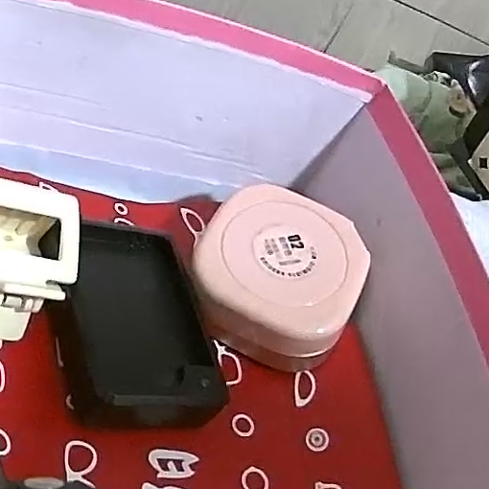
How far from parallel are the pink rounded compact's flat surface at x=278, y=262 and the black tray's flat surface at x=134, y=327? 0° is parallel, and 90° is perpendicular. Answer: 21 degrees
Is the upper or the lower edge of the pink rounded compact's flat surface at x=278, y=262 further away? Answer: The upper edge
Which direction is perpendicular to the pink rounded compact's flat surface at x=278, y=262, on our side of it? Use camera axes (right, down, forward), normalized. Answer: x=0.18, y=-0.58, z=-0.80
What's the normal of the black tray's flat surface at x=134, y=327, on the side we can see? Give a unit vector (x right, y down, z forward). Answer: x=0.48, y=-0.65, z=-0.59
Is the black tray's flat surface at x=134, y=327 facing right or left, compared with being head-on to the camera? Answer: Right
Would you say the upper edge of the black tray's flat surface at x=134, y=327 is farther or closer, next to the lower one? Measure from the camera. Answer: Farther
